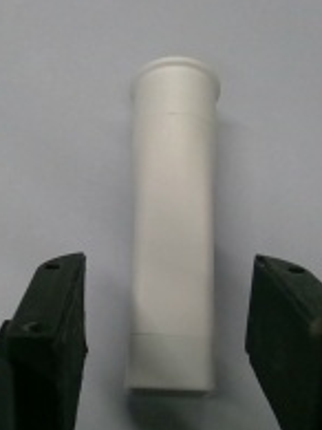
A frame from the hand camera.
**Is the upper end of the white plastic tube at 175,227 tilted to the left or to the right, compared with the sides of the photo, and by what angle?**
1 degree to the right.

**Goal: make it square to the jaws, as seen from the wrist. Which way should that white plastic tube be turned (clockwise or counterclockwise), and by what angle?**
Turn it 3 degrees counterclockwise.

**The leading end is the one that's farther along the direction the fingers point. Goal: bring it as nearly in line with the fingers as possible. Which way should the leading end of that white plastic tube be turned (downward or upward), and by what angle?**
Turn it 51 degrees downward.

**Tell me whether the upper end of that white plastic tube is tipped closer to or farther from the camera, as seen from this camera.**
Farther from the camera.

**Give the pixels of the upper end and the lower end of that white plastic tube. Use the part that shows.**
176,58 and 173,390

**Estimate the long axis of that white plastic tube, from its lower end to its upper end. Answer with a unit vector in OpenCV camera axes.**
(0.02, -0.90, 0.43)

